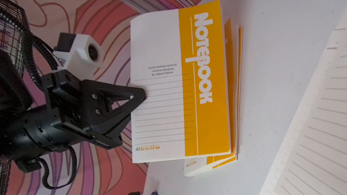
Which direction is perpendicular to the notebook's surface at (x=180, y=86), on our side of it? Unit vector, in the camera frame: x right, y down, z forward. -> x=-0.41, y=-0.44, z=-0.80
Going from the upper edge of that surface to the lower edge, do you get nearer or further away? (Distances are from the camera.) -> Nearer.
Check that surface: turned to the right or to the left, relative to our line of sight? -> Left.
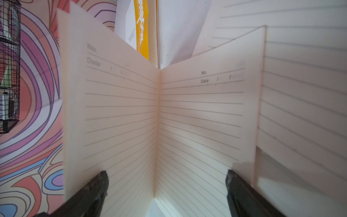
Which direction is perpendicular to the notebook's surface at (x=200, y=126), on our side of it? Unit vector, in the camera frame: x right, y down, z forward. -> x=-0.75, y=-0.02, z=-0.66
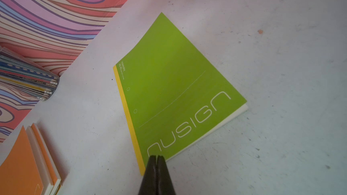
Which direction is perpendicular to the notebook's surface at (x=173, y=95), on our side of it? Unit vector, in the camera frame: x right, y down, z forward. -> x=-0.38, y=-0.37, z=-0.85
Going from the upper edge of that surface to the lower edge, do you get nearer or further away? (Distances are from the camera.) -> Nearer.
